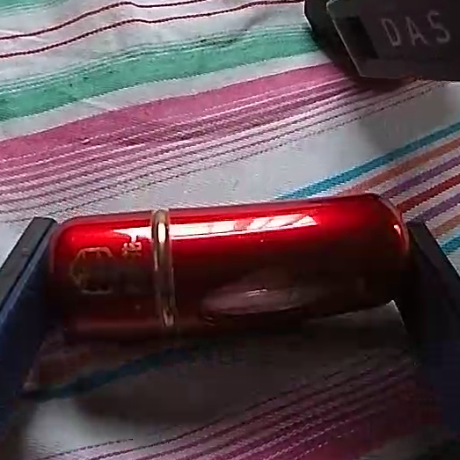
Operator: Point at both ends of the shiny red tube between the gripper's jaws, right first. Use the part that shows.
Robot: 408,244 and 51,282
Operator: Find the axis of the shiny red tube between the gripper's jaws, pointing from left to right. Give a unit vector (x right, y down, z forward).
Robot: (0.99, -0.10, 0.07)
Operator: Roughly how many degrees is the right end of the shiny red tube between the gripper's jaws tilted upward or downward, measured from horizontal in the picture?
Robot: Up by 6 deg
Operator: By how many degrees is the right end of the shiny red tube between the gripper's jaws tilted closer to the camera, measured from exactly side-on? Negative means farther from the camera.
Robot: -4
